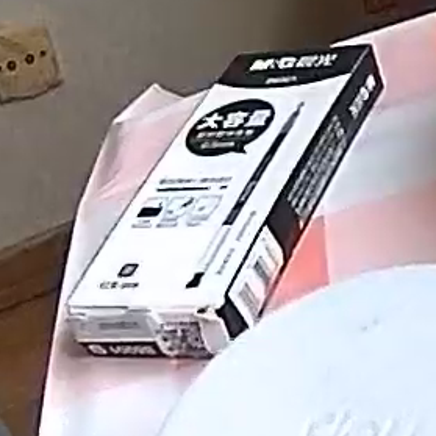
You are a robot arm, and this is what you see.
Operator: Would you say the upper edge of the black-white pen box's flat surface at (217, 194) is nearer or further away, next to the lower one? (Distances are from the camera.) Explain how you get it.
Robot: Normal (right, down, forward): [-0.33, -0.79, -0.52]
Result: further away
